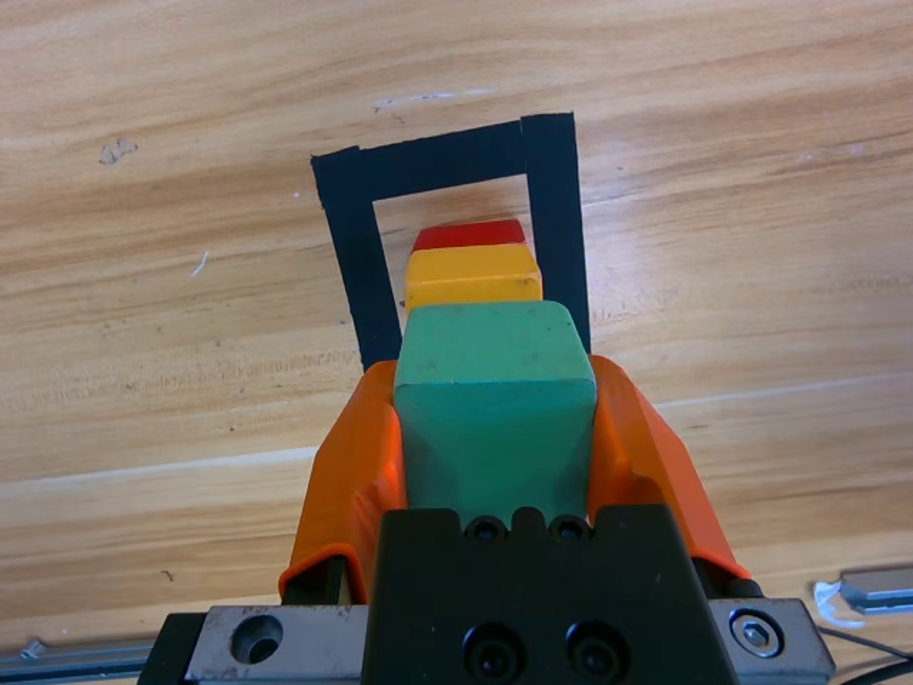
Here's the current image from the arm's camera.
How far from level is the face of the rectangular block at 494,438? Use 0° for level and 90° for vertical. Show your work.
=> Normal (right, down, forward): (-0.05, 0.39, -0.92)
Up: (-0.03, 0.38, -0.92)
Result: 1 deg
